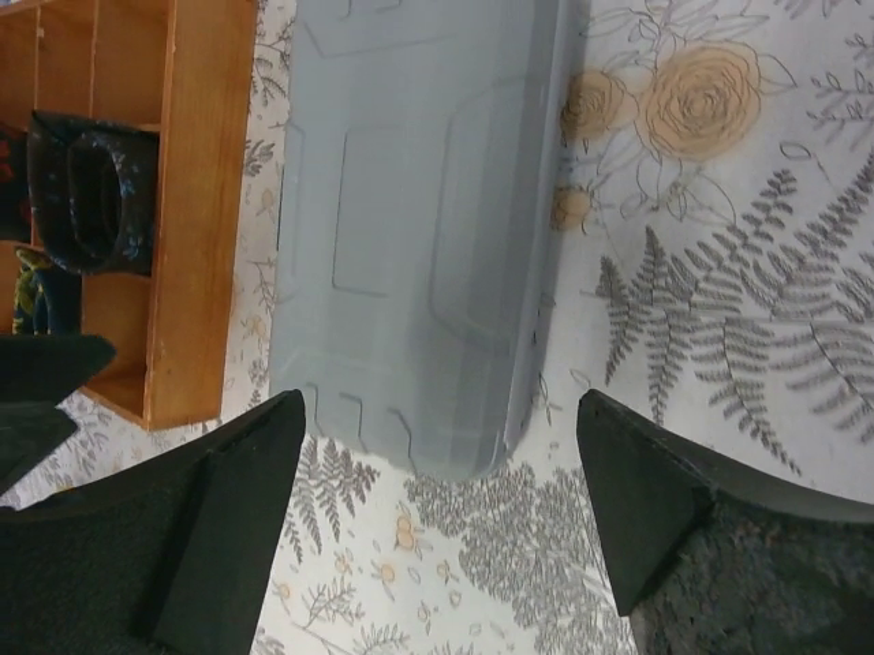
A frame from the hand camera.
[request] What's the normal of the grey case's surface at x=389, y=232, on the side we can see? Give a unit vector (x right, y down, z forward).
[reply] x=-0.55, y=0.05, z=-0.84
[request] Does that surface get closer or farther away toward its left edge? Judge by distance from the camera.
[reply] Farther away
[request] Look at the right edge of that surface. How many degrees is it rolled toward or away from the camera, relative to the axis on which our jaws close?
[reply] Toward by 32°
